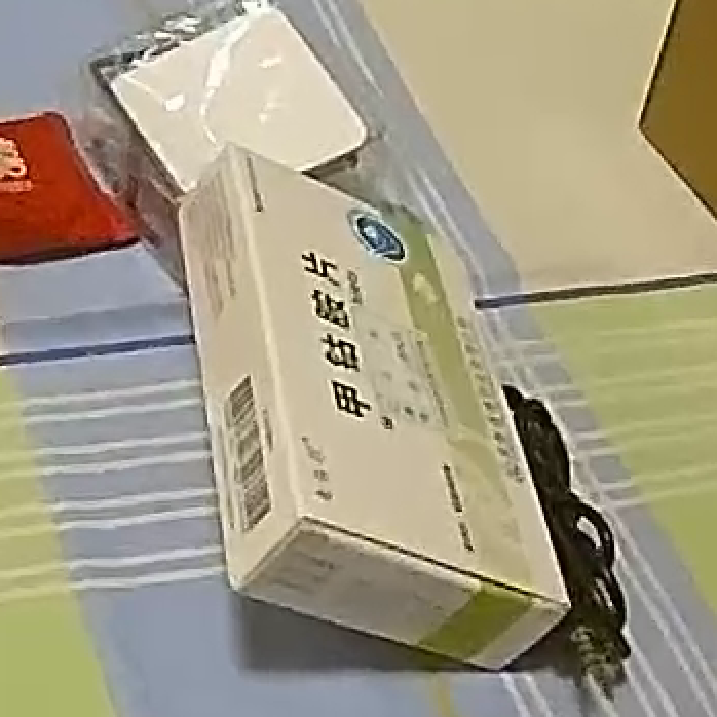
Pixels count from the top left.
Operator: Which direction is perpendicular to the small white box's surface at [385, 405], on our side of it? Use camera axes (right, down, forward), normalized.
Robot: [0.57, -0.64, -0.51]
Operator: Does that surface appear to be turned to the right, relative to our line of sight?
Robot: Yes
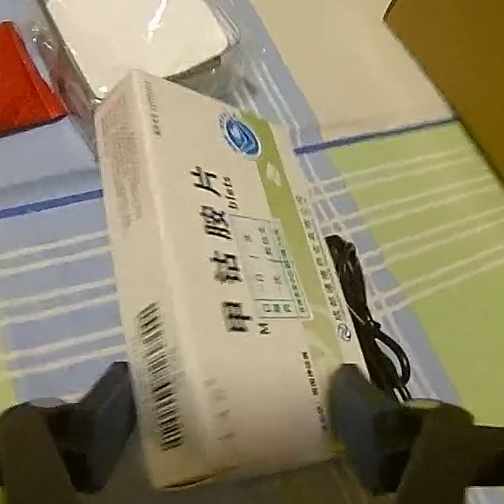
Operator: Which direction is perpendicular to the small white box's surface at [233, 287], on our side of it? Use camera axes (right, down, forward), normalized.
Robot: [0.63, -0.45, -0.63]
